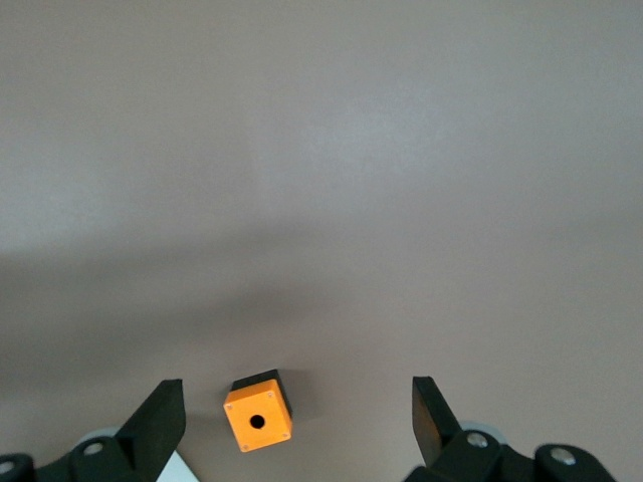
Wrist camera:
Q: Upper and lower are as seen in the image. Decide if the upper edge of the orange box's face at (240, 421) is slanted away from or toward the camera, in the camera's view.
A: toward
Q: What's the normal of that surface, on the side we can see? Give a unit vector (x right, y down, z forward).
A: x=0.04, y=0.14, z=-0.99
